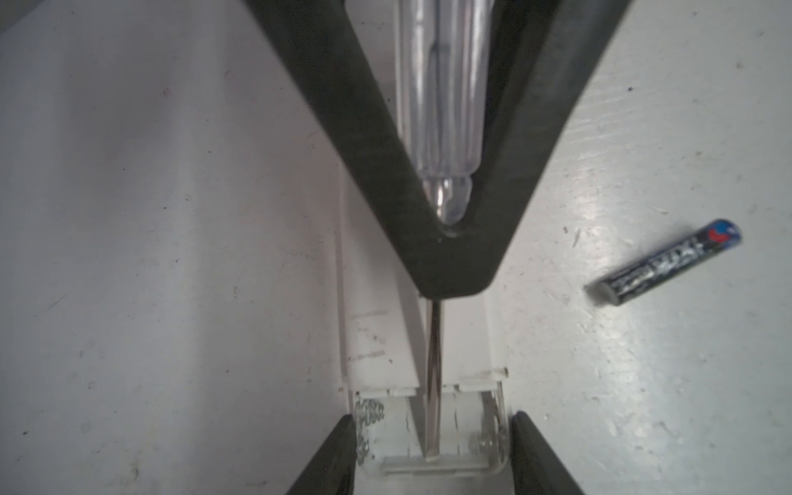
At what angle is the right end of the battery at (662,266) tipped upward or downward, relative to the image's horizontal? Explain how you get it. Ends: right (737,227); left (602,297)
Result: Up by 27 deg
